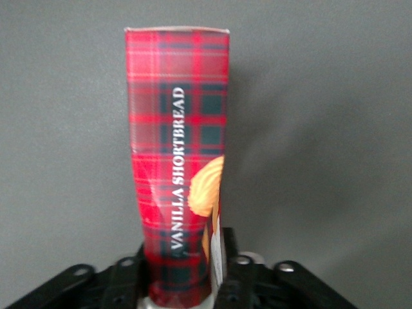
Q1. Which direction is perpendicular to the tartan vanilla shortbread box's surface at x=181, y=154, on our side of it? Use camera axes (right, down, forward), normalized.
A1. [0.04, 0.20, -0.98]

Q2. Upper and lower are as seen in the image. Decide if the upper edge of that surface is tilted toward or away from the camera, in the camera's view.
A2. toward

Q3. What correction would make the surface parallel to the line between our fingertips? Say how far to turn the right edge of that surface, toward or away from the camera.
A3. turn it toward the camera by 3 deg

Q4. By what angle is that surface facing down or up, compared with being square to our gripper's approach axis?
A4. down by 3 deg

